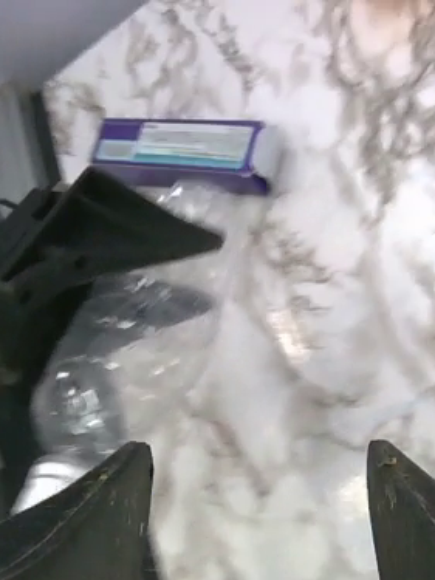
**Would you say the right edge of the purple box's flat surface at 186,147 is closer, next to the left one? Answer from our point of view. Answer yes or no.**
yes

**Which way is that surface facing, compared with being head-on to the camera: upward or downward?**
up

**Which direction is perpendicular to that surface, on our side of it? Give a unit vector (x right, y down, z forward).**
x=-0.52, y=-0.28, z=-0.80

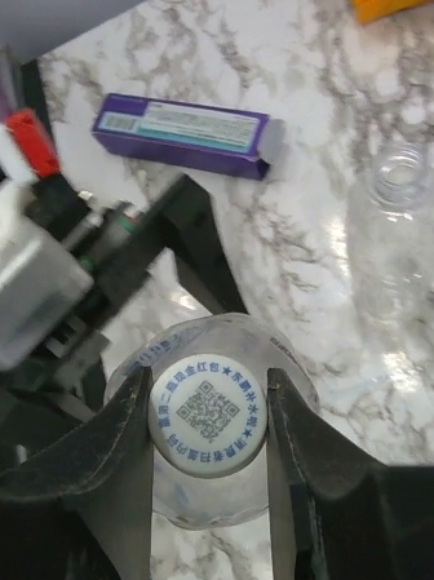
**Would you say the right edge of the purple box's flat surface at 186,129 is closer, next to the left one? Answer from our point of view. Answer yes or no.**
yes

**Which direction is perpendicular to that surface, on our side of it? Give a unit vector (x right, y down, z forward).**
x=-0.32, y=-0.29, z=-0.90

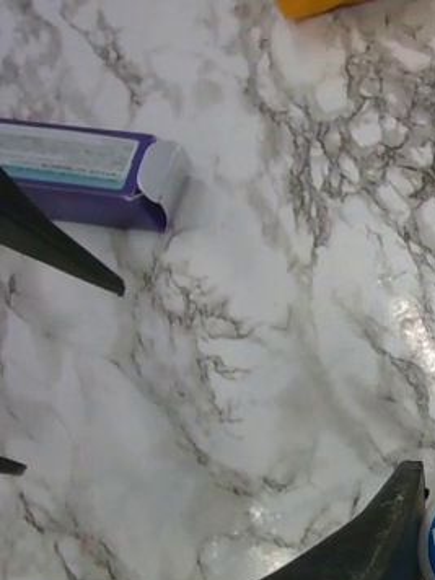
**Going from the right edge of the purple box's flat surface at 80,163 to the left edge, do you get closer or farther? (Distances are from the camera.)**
farther

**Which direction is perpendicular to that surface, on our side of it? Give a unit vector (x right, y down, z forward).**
x=-0.42, y=-0.42, z=-0.81

